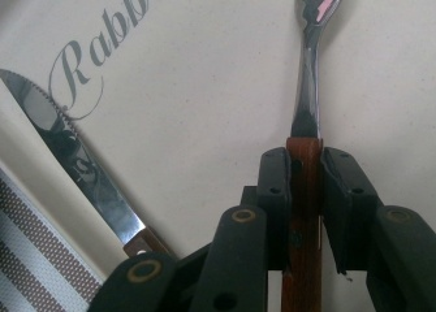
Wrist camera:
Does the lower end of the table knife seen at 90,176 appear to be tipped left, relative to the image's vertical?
No
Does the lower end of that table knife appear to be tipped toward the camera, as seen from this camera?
Yes
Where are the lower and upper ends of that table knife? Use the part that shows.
158,264 and 5,67
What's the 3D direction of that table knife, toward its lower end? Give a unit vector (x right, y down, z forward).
(0.62, 0.75, -0.23)
